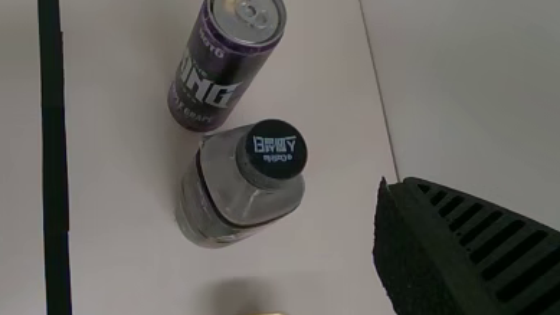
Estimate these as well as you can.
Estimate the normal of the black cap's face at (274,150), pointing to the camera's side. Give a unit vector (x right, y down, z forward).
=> (0.34, -0.32, -0.88)
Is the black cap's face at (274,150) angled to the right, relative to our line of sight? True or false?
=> True
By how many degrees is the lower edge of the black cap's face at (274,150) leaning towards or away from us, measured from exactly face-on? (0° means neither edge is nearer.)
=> Towards us by 20 degrees
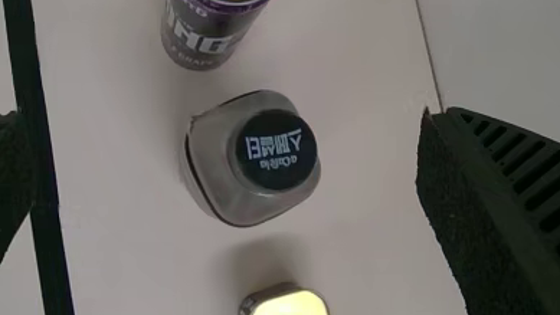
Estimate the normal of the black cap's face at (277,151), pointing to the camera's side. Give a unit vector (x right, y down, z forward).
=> (0.25, -0.07, -0.96)
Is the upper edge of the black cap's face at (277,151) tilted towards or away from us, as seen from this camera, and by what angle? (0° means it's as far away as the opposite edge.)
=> Away from us by 5 degrees
